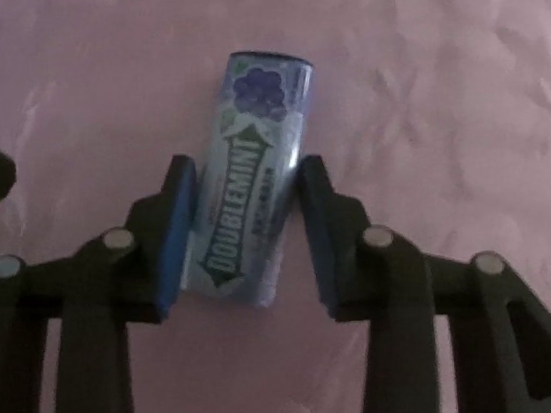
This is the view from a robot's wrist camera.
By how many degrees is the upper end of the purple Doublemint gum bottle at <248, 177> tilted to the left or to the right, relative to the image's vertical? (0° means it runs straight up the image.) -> 10° right.
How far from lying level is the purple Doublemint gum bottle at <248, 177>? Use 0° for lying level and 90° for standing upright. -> 6°.
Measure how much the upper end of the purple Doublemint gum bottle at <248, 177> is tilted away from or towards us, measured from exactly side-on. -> 2° towards.
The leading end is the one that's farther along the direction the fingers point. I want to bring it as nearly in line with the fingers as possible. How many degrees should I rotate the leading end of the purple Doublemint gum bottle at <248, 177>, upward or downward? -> Turn it 60° down.
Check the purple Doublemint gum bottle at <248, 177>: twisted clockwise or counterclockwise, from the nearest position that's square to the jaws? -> CW.
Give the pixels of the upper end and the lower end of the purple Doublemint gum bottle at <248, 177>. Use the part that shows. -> <270, 52> and <224, 300>
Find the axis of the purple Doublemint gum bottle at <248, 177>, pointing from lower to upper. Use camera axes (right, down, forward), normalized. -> (0.17, -0.98, -0.09)
